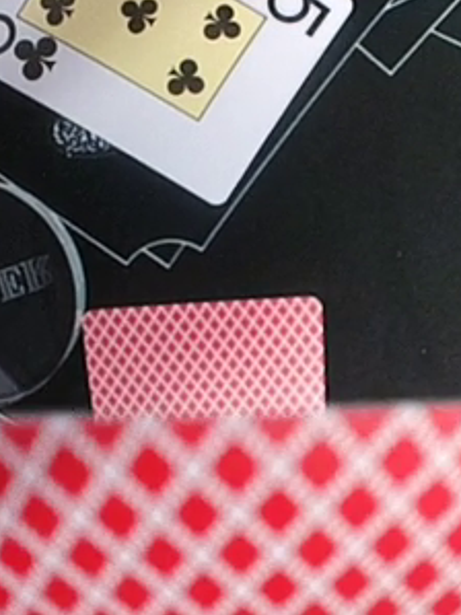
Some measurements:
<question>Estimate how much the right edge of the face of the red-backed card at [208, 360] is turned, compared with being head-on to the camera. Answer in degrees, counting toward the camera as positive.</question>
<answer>3</answer>
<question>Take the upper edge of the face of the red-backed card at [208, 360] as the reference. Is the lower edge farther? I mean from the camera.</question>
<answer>Yes</answer>
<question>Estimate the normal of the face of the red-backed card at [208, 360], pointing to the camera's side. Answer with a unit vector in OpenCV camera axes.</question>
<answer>[-0.02, 0.21, -0.98]</answer>
